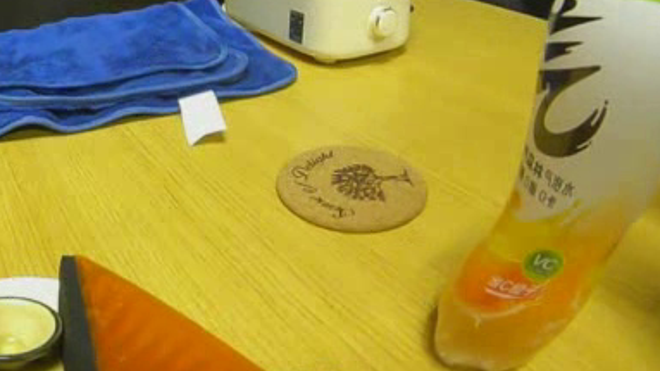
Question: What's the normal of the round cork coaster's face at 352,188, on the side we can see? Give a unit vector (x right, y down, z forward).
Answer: x=0.10, y=-0.83, z=-0.55

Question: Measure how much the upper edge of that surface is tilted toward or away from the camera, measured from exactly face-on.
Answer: 56° away

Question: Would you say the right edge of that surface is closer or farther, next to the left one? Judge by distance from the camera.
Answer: farther

